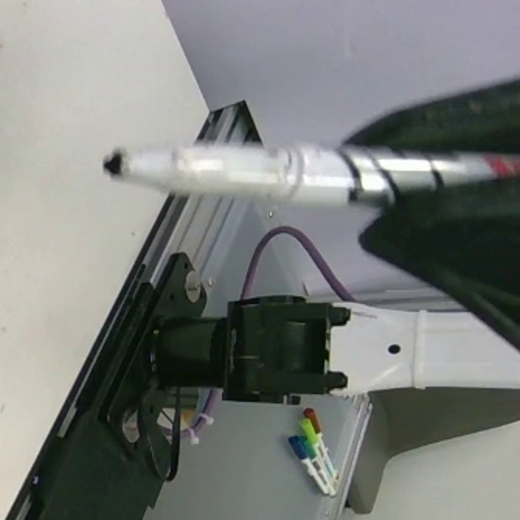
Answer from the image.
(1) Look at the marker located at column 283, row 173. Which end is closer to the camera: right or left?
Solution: left
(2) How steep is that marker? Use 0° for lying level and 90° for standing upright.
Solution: 36 deg
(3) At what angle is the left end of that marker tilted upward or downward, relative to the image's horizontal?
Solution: 2 deg up
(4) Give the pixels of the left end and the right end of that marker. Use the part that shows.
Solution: column 103, row 167 and column 517, row 179
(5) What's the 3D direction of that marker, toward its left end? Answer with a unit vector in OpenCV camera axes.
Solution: (-0.85, -0.07, -0.52)
